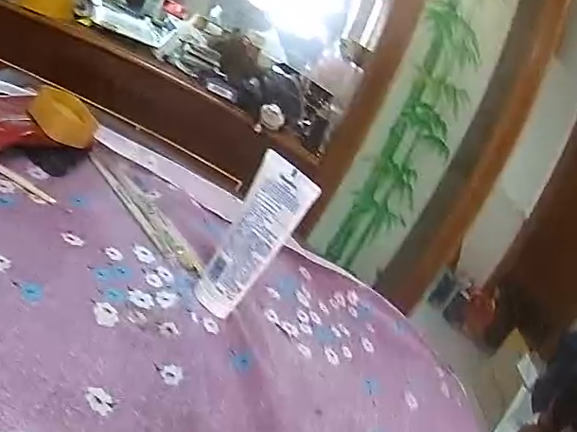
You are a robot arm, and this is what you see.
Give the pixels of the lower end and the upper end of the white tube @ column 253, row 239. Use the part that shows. column 206, row 309 and column 297, row 167
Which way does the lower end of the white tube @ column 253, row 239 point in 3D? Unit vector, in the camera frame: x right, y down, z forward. [-0.58, 0.80, 0.17]
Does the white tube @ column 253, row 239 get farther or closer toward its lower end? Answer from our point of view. farther
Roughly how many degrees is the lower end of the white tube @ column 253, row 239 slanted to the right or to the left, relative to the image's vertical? to the left by 33°
